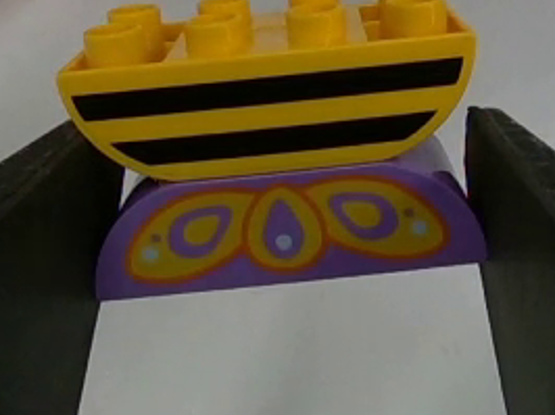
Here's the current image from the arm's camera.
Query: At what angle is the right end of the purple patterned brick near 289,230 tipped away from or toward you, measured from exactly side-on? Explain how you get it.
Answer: Ends: right 479,208; left 94,252
Axis, left to right (right, down, forward): (0.99, -0.11, -0.09)
Result: Toward me by 5°.
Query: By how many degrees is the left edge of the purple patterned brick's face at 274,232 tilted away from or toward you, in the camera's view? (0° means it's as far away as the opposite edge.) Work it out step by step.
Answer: Normal (right, down, forward): (-0.05, 0.33, -0.94)
Result: Away from me by 3°.
